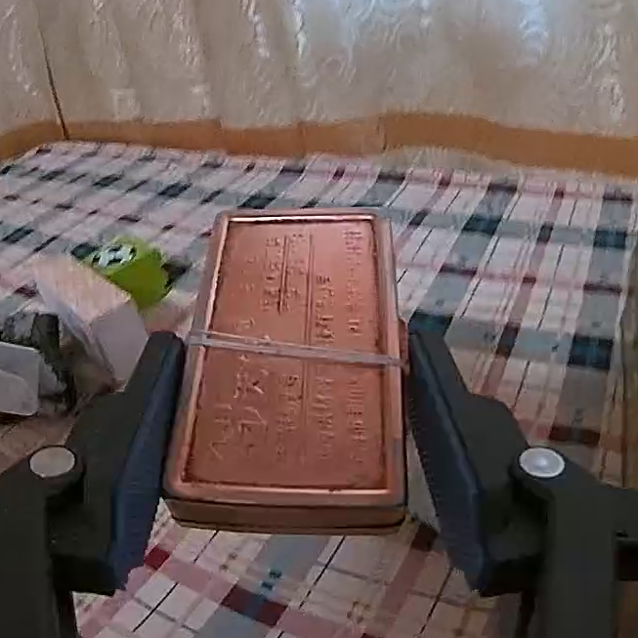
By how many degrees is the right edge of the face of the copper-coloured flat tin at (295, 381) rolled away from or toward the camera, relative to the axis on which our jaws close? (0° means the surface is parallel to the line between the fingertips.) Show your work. Normal (right, down, forward): (-0.03, -0.60, -0.80)
Line between the fingertips: (1.00, 0.00, 0.05)
Result: 4 deg toward the camera.
